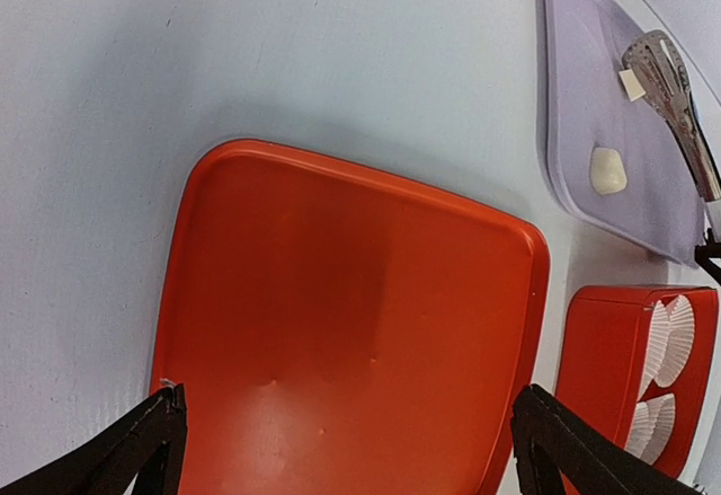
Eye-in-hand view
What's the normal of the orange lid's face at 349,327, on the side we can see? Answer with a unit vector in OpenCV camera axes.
(0.39, 0.01, -0.92)
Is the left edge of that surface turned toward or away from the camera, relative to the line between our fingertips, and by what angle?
22° toward the camera
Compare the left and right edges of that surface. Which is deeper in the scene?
the right edge
